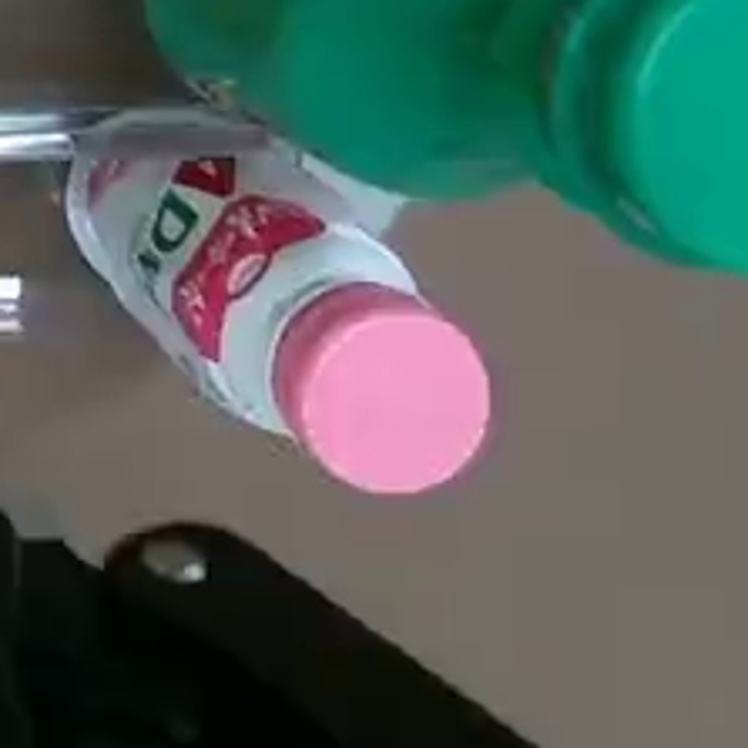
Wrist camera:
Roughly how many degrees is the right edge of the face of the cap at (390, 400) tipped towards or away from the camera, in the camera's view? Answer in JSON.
{"direction": "away", "degrees": 21}
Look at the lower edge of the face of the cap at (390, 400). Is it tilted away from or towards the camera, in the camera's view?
away
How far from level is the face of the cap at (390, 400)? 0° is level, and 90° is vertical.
4 deg
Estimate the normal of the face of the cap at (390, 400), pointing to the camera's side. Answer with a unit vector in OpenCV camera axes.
(0.34, 0.29, -0.90)
